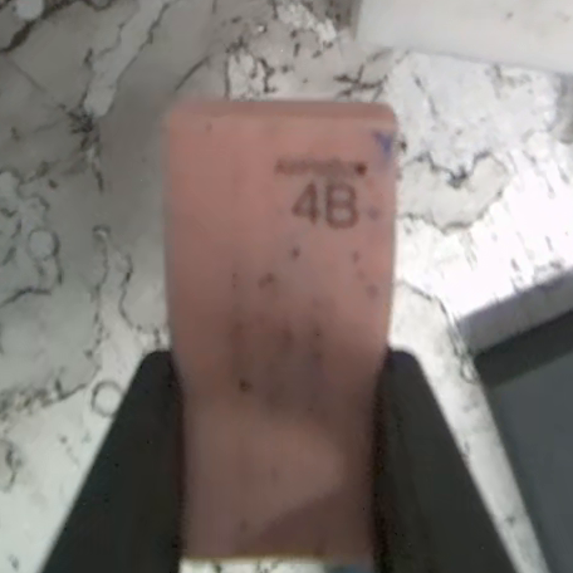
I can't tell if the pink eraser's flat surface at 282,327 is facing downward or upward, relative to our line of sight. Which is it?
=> downward
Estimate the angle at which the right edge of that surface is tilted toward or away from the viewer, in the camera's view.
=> 3° away from the viewer
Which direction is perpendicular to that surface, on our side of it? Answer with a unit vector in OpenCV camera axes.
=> (0.05, 0.40, -0.91)
